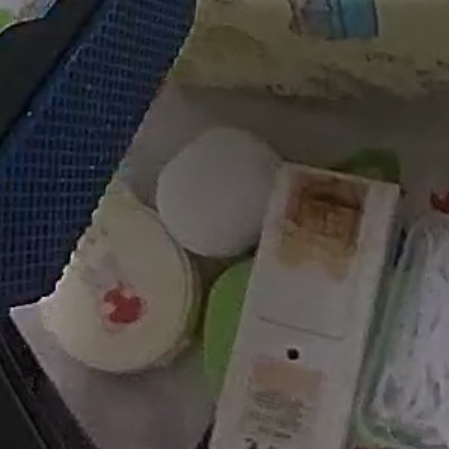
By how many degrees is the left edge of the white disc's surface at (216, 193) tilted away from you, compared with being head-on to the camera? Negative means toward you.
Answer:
25
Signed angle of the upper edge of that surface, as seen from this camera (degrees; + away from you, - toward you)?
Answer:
10
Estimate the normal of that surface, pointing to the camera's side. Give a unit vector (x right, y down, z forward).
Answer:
x=-0.40, y=-0.13, z=-0.91
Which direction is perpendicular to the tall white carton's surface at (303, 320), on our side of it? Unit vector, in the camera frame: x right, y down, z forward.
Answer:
x=-0.39, y=-0.19, z=-0.90
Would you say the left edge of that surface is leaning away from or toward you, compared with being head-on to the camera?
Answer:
away
